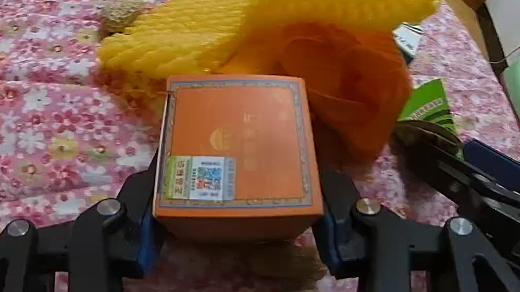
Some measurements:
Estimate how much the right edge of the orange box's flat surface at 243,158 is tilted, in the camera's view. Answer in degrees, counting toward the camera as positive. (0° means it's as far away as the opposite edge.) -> -2
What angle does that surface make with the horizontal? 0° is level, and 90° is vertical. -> 14°
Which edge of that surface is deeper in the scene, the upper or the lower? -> upper
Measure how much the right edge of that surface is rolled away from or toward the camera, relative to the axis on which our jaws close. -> 1° away
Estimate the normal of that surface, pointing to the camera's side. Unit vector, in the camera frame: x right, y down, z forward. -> x=0.08, y=-0.37, z=-0.93
